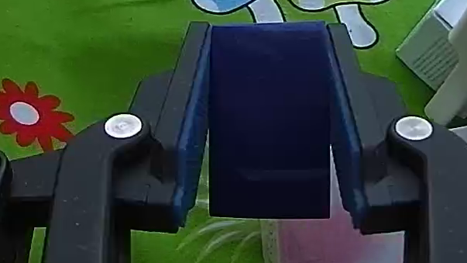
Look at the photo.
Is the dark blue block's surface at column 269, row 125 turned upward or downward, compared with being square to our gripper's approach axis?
Up
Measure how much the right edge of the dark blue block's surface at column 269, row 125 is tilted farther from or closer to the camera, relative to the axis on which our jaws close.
2 degrees closer
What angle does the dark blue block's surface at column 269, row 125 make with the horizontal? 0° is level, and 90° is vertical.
25 degrees
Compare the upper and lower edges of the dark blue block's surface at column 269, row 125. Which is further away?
Lower
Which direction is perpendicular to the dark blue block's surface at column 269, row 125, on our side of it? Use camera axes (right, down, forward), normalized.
[-0.08, 0.20, -0.98]
